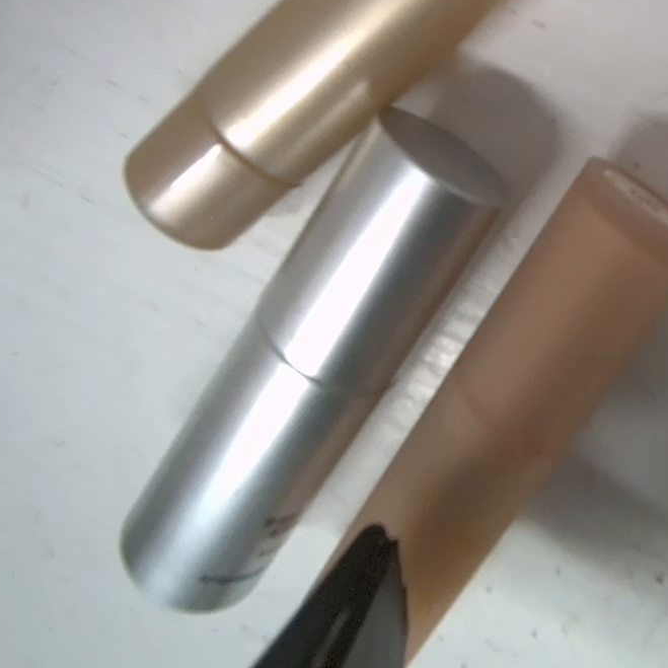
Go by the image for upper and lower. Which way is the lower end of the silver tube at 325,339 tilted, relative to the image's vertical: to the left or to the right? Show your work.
Ends: lower 159,600; upper 454,136
Result: Left
